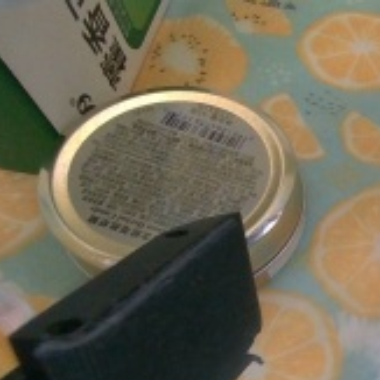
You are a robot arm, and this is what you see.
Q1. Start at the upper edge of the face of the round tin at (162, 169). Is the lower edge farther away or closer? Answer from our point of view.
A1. closer

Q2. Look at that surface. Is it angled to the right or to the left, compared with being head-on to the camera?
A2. left

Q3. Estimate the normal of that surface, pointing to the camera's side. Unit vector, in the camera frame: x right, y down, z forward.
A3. (-0.23, -0.55, -0.80)

